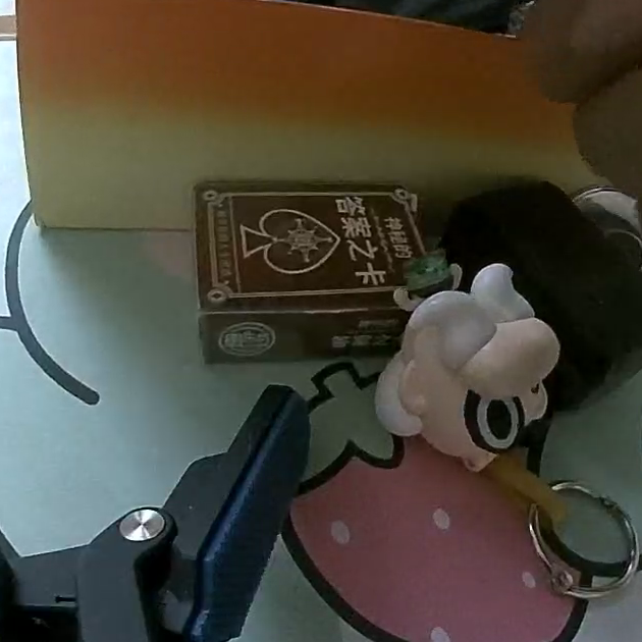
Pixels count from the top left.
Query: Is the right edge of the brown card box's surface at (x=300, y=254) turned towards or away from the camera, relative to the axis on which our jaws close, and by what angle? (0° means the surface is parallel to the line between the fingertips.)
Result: Away by 18 degrees
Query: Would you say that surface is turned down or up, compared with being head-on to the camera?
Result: Up
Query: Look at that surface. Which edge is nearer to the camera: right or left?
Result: Left
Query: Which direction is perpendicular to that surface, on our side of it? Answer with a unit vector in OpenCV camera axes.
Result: x=0.15, y=-0.59, z=-0.80
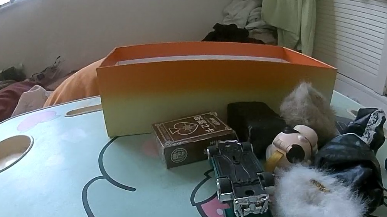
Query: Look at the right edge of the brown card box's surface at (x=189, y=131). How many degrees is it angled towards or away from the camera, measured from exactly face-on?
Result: Towards by 5 degrees
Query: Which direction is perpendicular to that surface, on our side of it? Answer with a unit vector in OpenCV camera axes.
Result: x=-0.03, y=-0.90, z=-0.43
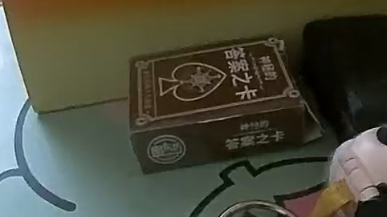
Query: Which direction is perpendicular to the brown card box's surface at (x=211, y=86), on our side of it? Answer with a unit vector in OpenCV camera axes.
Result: x=-0.13, y=-0.73, z=-0.67
